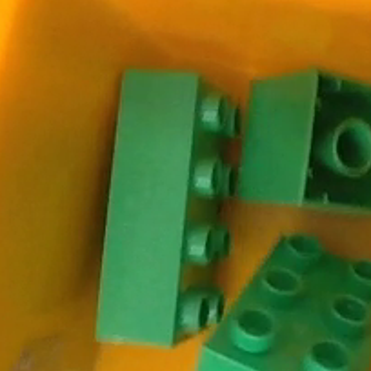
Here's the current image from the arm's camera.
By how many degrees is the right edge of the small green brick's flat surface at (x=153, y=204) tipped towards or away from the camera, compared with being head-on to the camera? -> 20 deg towards.
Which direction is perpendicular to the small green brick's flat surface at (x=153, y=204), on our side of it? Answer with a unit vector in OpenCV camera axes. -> [-0.30, -0.04, -0.95]
